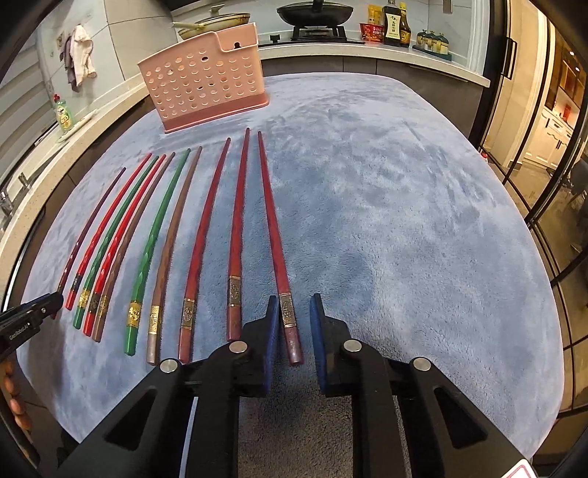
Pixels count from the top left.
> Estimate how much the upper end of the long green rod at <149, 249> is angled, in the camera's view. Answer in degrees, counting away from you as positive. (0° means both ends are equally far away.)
39
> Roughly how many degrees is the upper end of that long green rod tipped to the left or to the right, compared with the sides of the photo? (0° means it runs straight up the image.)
To the right by 16°.
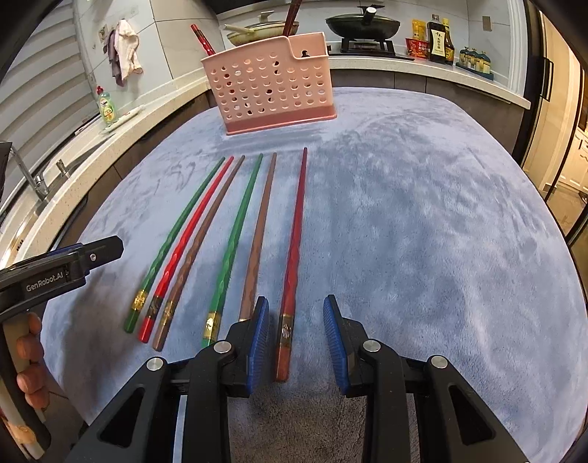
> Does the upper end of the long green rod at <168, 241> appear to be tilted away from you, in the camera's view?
Yep.
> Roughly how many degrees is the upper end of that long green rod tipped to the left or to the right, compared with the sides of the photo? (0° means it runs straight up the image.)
To the right by 29°.
